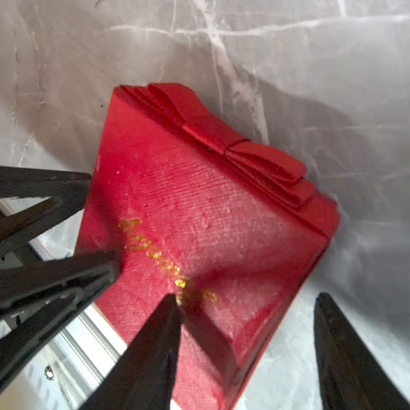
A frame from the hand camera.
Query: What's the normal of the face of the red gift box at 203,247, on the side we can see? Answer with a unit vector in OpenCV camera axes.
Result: [-0.58, 0.27, -0.76]
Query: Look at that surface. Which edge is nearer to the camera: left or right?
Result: Right.
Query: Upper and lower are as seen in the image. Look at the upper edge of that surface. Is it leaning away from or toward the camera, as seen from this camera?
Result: Toward.
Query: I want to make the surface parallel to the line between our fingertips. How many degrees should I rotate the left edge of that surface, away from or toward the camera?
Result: Turn it 28 degrees toward the camera.
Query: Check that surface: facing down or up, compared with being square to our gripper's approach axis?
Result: Up.
